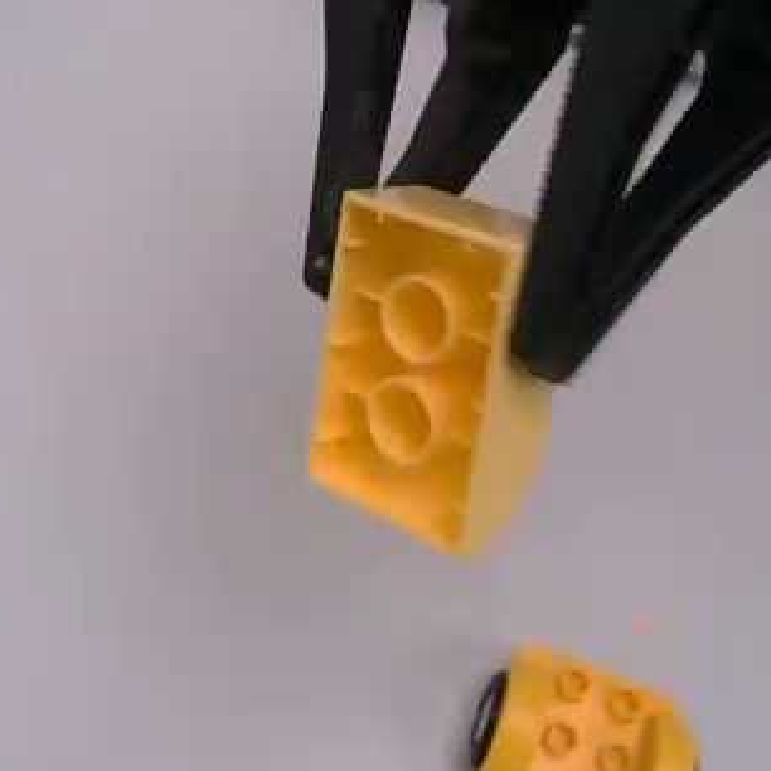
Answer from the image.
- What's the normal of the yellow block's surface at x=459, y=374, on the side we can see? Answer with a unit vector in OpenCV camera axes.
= x=-0.61, y=0.15, z=-0.78
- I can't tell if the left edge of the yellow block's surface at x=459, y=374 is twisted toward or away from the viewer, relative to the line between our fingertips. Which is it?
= away
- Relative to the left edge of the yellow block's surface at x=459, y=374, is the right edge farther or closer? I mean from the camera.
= closer
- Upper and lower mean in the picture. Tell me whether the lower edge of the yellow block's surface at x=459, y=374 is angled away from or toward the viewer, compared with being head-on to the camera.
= away
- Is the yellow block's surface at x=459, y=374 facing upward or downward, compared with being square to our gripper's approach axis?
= up
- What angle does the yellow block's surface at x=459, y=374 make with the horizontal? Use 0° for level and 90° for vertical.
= 59°
